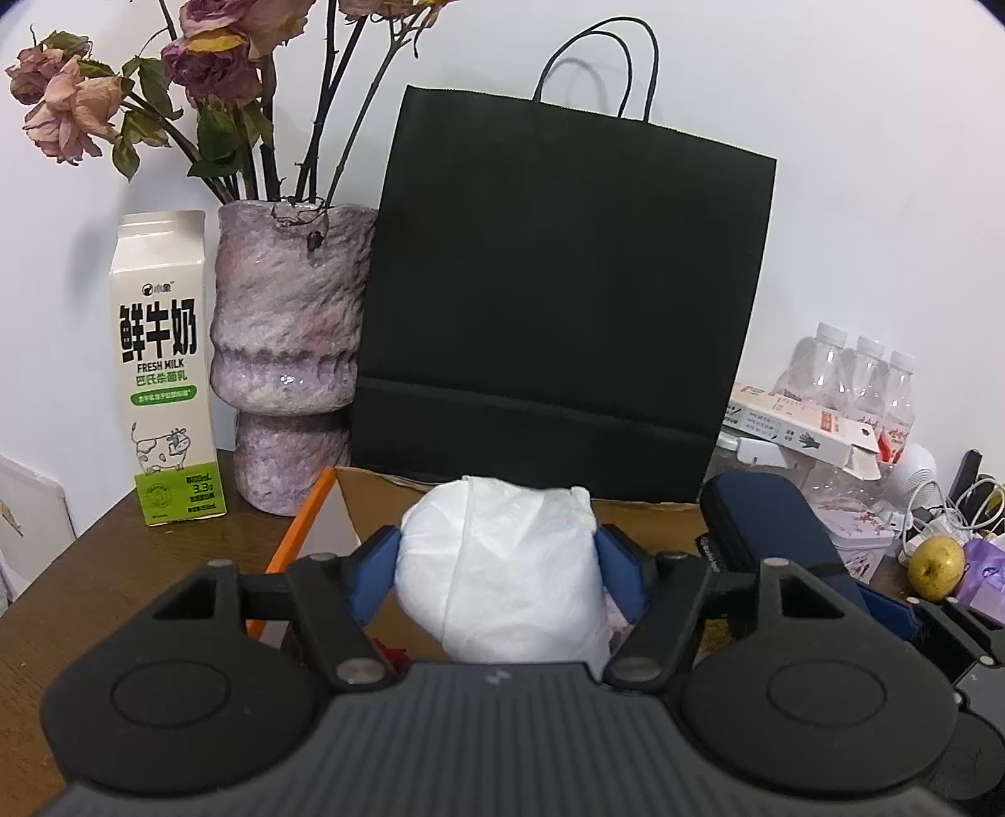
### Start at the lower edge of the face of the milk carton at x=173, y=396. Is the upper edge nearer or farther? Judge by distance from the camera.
nearer

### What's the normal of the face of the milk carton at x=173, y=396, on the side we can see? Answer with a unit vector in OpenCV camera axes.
[0.59, 0.34, -0.73]

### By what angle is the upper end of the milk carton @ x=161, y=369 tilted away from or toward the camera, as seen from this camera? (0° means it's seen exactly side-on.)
15 deg toward the camera

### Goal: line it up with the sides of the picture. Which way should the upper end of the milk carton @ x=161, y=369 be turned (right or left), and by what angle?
turn it 5 deg right

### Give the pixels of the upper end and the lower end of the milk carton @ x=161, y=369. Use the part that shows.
x=159, y=212 and x=188, y=524

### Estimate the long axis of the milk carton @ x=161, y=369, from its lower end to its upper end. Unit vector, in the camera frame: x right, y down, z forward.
[0.11, -0.94, -0.32]

